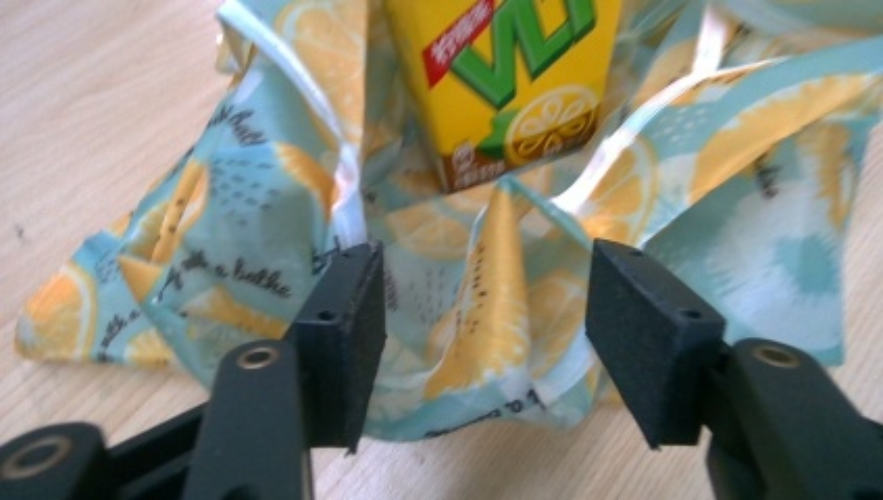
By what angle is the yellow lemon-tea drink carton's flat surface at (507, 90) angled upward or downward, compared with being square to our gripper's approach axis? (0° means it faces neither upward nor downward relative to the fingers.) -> 33° down
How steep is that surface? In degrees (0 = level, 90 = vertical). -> 82°
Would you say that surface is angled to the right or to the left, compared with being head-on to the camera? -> right
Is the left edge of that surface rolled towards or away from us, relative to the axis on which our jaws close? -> towards
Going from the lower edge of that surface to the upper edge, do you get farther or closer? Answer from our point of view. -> closer
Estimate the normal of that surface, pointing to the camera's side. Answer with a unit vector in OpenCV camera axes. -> x=0.35, y=0.72, z=-0.60
